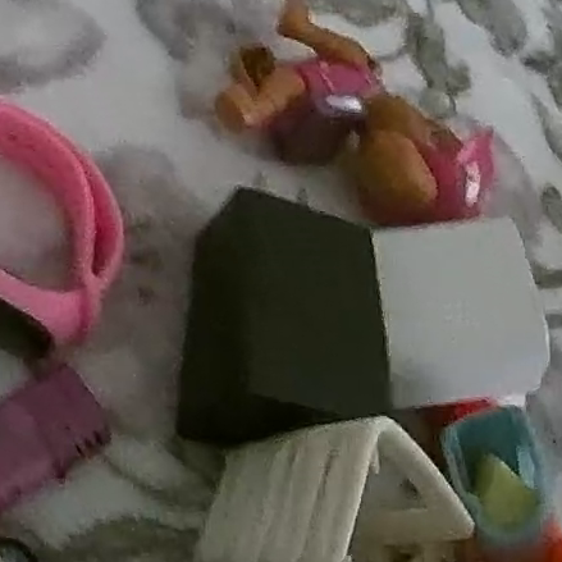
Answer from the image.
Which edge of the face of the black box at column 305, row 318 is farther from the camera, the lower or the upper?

Upper

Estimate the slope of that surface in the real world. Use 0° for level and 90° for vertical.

5°

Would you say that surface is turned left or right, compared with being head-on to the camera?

Right

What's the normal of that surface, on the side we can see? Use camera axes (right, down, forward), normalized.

(0.50, -0.47, -0.73)

